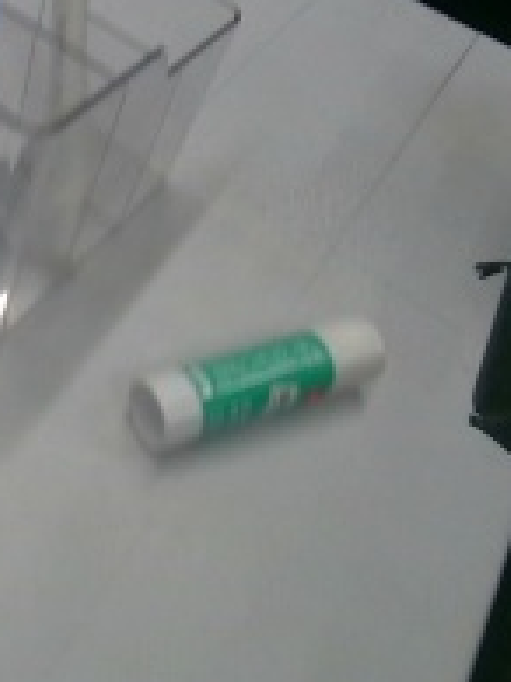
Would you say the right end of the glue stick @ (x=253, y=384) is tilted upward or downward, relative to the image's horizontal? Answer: up
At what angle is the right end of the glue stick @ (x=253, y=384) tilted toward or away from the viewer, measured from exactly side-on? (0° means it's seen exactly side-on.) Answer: 35 deg away
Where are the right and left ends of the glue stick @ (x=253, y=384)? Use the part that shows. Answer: (x=384, y=342) and (x=130, y=423)
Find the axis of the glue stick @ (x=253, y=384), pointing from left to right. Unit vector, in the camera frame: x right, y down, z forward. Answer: [0.79, -0.24, 0.57]
